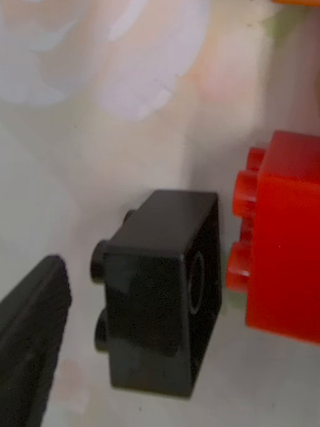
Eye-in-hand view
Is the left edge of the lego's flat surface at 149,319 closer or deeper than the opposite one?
deeper
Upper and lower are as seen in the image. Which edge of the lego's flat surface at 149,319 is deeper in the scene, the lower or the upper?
lower
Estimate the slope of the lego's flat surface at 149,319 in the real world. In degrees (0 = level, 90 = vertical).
2 degrees
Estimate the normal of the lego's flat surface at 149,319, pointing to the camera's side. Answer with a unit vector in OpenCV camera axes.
(-0.33, 0.44, -0.84)
